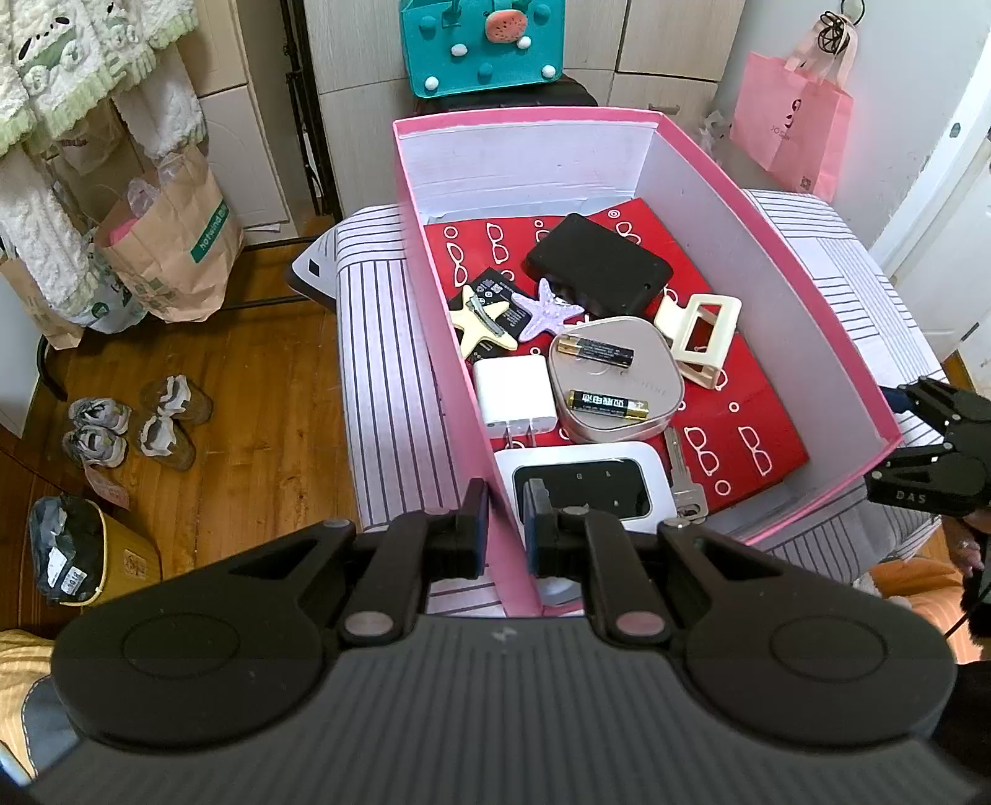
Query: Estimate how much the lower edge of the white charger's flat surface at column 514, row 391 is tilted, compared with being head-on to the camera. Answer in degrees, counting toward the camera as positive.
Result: 28
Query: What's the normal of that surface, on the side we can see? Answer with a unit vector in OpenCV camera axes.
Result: x=-0.02, y=-0.45, z=-0.89
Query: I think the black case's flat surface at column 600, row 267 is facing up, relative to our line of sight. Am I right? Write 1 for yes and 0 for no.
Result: 1
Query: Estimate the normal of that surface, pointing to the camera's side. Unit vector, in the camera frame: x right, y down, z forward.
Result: x=-0.12, y=-0.40, z=-0.91
